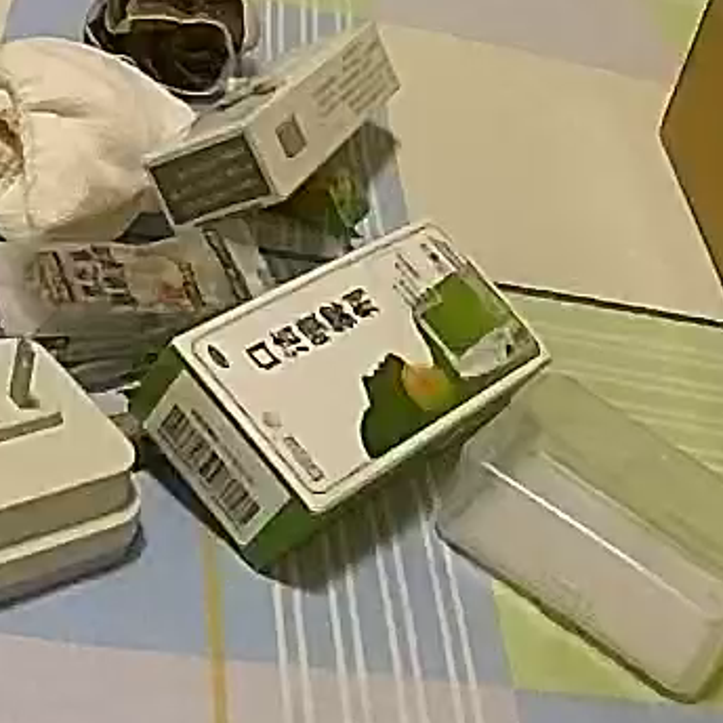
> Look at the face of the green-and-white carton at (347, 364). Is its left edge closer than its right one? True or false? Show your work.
Normal (right, down, forward): (0.50, -0.56, -0.66)
Result: True.
